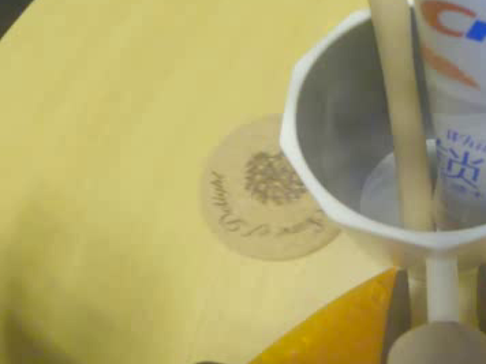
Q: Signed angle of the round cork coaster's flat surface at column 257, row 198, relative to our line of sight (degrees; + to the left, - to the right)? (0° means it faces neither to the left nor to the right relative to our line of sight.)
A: 22
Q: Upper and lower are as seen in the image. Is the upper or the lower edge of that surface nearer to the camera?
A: lower
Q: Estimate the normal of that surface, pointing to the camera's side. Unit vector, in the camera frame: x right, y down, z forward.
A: [-0.39, -0.34, -0.86]
